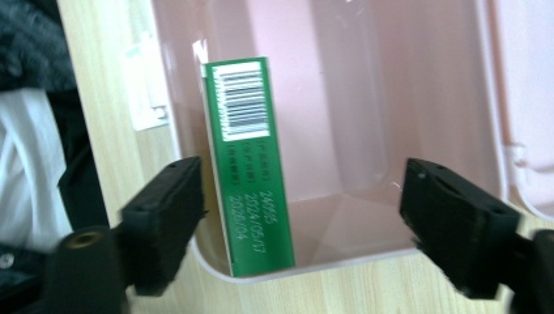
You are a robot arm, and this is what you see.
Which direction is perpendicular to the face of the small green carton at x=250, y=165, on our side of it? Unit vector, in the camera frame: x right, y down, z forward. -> x=0.04, y=0.10, z=-0.99
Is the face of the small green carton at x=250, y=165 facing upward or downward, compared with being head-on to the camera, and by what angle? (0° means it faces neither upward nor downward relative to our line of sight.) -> downward by 7°
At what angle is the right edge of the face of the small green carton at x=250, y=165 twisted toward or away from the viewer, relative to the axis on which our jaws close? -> away from the viewer by 2°
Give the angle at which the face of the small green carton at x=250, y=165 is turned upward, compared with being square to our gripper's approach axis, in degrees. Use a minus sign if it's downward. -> 13
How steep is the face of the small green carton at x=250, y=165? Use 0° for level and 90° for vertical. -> 3°
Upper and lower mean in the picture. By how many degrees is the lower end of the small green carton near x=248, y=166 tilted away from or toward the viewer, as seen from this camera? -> away from the viewer by 8°
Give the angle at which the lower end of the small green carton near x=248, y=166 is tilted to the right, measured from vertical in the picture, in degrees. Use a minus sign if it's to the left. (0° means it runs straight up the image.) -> 9
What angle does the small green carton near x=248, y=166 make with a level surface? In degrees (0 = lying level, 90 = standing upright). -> 2°
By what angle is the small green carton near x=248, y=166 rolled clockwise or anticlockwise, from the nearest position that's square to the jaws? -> anticlockwise by 8°
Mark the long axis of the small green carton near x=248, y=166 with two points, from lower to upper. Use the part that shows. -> x=264, y=273 and x=232, y=60
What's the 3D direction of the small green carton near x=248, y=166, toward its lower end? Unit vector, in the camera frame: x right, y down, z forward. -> x=0.14, y=0.99, z=0.10
